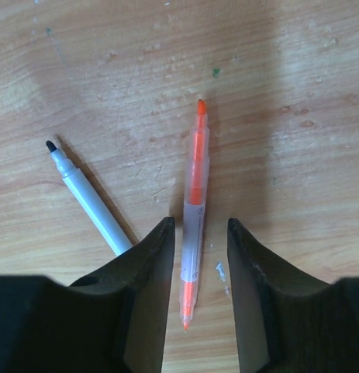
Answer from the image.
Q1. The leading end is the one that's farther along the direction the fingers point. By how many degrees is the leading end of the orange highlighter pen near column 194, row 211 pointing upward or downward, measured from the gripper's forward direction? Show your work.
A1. Ends: upper column 202, row 99; lower column 185, row 329
Axis, lower to upper (right, down, forward): [0.04, -0.89, -0.44]
Fingers: [0.05, -0.77, 0.64]
Result: 66° up

